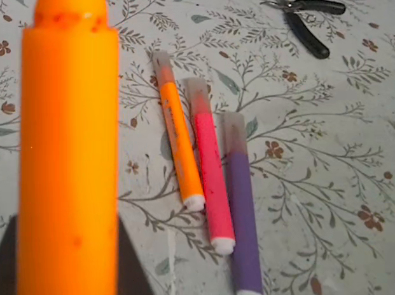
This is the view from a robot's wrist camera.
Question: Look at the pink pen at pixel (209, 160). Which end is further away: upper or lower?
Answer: The upper end.

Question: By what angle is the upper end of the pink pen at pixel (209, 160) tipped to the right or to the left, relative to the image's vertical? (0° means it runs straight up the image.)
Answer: 10° to the left.

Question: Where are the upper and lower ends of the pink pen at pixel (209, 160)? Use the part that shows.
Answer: (195, 77) and (225, 254)

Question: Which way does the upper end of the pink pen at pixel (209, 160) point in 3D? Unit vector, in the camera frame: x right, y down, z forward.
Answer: x=-0.09, y=-0.83, z=0.55

